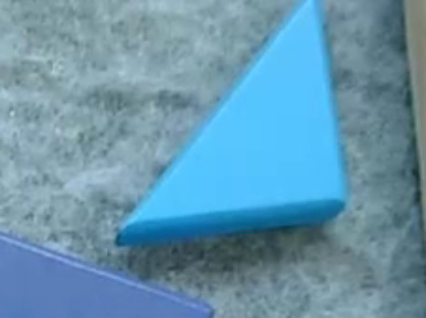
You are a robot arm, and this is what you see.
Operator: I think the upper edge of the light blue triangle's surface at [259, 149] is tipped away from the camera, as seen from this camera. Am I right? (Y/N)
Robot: Y
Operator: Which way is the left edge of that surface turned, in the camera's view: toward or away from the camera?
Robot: Toward.
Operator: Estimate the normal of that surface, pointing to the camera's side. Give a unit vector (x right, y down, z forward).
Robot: [0.15, -0.39, -0.91]
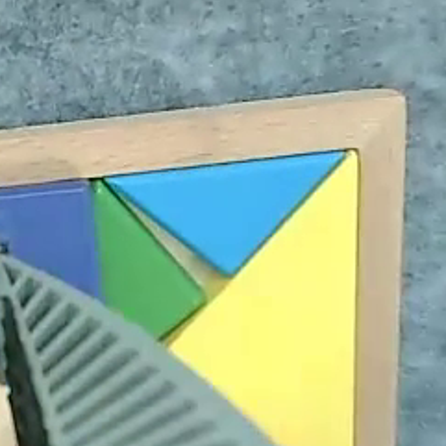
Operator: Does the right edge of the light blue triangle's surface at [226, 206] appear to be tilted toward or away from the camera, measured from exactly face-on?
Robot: Away.
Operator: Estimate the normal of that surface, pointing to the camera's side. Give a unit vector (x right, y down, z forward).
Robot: [0.25, 0.38, -0.89]
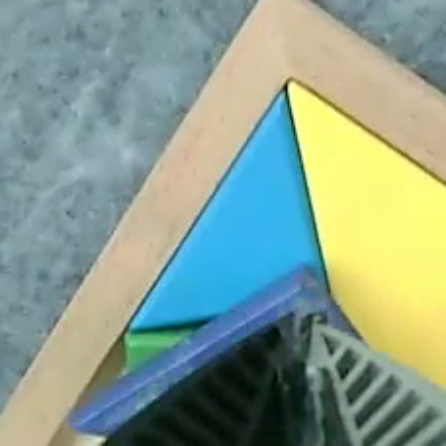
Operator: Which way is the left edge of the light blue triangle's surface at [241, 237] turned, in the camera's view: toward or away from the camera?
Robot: Away.
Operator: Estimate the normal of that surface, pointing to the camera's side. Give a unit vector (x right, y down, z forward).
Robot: [-0.20, 0.34, -0.92]
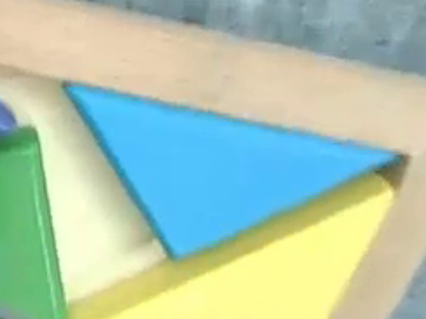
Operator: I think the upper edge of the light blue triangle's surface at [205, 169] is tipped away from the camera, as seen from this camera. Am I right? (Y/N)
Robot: N
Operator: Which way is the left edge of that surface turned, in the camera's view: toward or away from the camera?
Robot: Toward.
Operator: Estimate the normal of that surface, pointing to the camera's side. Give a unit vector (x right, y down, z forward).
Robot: [0.25, 0.41, -0.88]
